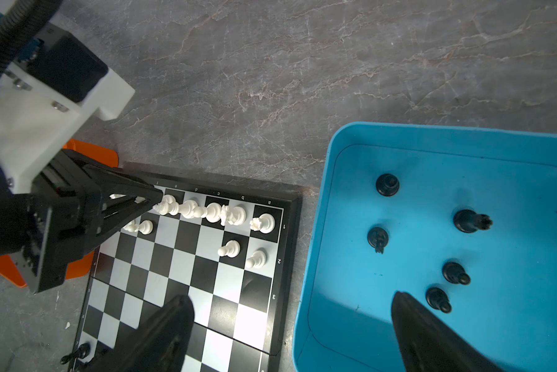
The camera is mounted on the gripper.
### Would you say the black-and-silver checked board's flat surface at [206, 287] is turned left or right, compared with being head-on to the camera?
left

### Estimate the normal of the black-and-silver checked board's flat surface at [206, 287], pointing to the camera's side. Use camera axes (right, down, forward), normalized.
[-0.36, -0.12, -0.92]

